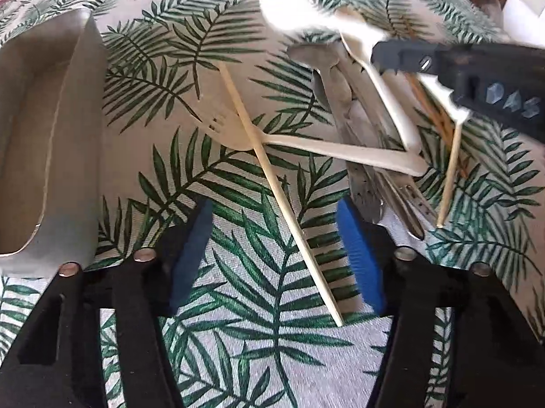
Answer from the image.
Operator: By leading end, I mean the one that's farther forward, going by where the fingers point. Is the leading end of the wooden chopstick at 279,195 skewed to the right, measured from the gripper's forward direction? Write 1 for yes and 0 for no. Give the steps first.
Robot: Ends: upper 220,61; lower 342,325
Axis, lower to upper (right, down, forward): x=-0.38, y=-0.87, z=0.32
Fingers: x=0.00, y=-0.50, z=0.86
Result: 0
